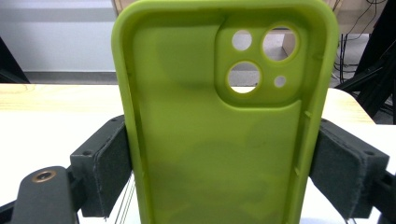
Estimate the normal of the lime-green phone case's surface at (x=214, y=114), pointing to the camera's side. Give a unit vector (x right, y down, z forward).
[-0.02, 0.31, -0.95]
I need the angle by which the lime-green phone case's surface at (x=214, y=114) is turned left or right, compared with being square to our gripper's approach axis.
Left by 1°
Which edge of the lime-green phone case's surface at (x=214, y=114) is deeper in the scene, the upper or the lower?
Lower
